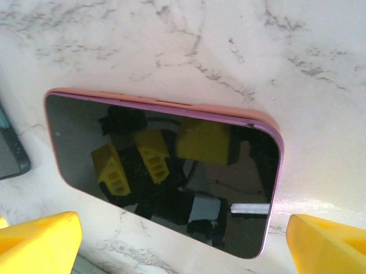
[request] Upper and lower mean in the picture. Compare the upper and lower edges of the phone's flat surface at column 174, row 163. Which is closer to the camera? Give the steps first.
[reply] Normal (right, down, forward): [-0.45, 0.35, -0.82]
Result: Upper
